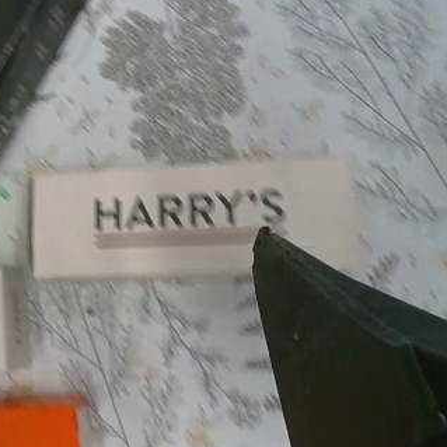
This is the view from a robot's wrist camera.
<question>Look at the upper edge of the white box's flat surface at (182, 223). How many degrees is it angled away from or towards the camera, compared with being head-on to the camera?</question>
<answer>away by 6°</answer>
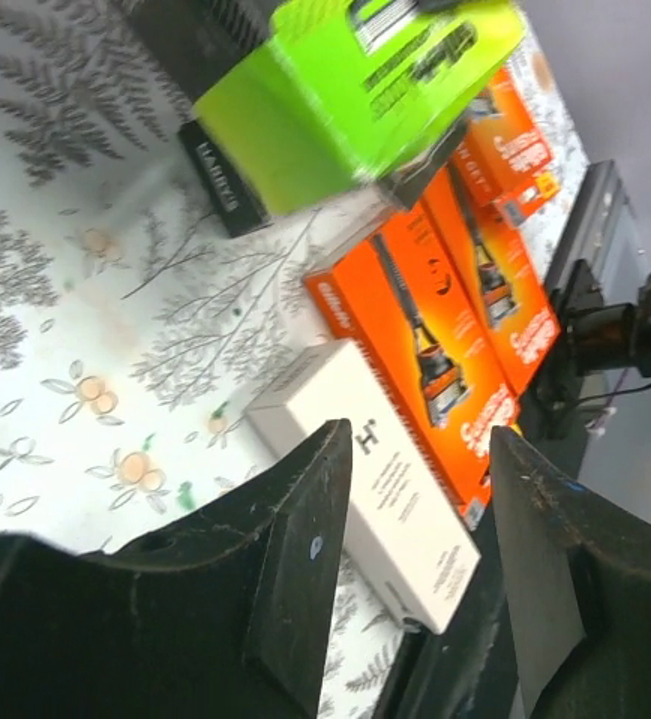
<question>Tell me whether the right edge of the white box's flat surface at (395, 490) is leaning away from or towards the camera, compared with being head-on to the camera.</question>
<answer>away</answer>
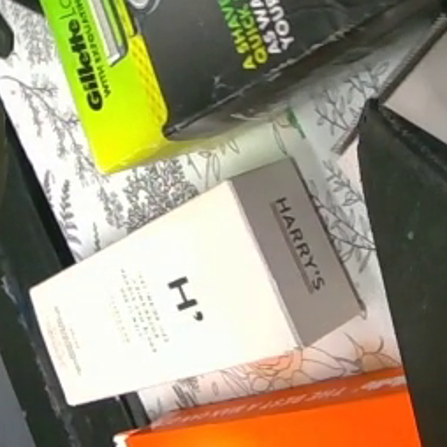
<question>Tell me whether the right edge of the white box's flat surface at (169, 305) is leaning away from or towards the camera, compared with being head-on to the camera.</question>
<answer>towards</answer>
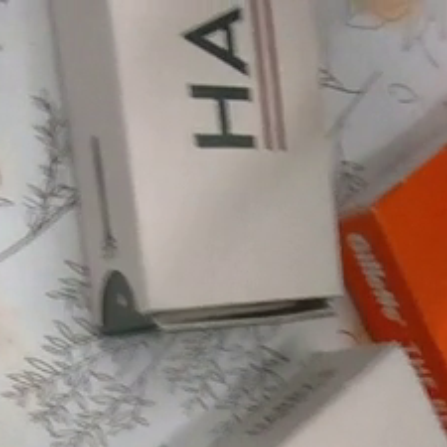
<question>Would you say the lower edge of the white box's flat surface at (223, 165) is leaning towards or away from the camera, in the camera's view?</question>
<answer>towards</answer>
